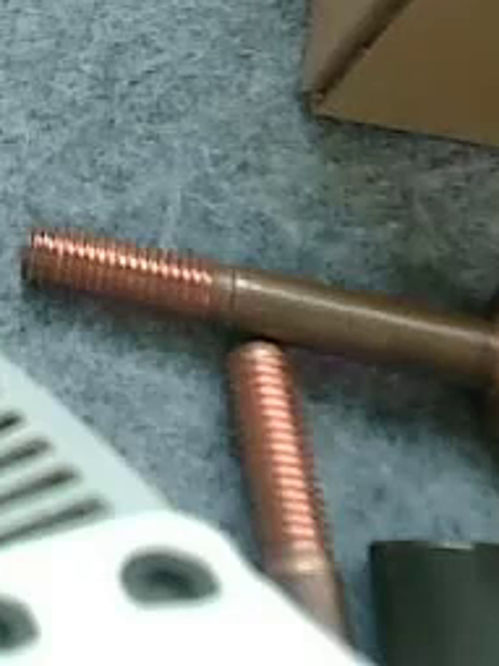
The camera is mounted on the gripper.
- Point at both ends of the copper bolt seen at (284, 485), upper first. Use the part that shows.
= (250, 342) and (320, 640)
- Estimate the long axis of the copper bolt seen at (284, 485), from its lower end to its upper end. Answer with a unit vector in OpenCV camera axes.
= [-0.18, -0.95, 0.27]
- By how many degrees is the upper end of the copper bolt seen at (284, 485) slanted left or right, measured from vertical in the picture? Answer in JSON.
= {"direction": "left", "degrees": 13}
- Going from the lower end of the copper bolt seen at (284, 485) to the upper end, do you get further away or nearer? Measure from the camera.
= further away
